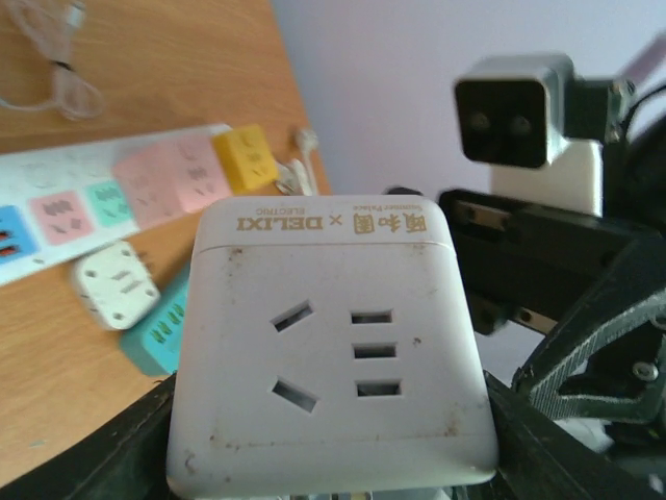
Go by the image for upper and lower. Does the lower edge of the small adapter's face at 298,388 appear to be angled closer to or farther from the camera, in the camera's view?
closer

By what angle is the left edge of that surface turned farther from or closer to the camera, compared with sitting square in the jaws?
3° closer

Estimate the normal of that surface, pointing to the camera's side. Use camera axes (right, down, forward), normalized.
x=0.05, y=-0.50, z=-0.86

